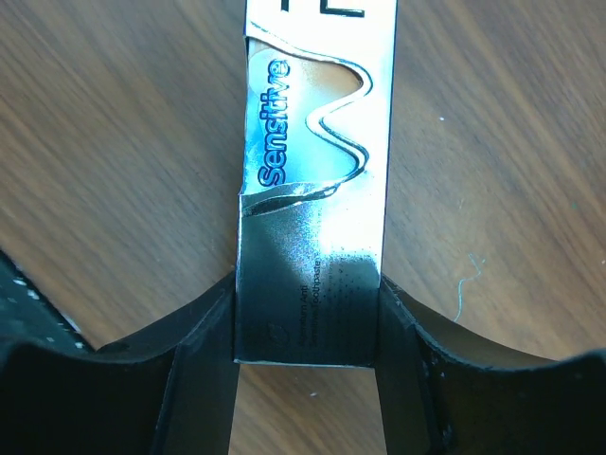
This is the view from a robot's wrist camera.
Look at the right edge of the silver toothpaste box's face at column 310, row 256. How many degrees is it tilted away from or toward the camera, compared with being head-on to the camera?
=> 1° away
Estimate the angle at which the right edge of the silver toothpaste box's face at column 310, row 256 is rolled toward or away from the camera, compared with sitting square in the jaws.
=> 1° away
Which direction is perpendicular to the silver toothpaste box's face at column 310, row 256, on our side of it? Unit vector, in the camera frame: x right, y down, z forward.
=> (0.00, 0.00, -1.00)
